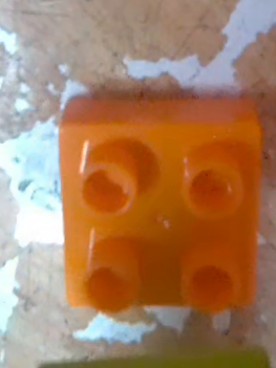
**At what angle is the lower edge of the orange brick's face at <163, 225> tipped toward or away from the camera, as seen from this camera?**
28 degrees away

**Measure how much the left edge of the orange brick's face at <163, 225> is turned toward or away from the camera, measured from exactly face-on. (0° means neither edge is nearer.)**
0 degrees

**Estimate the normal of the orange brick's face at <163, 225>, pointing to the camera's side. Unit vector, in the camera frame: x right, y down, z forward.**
(-0.03, 0.43, -0.90)

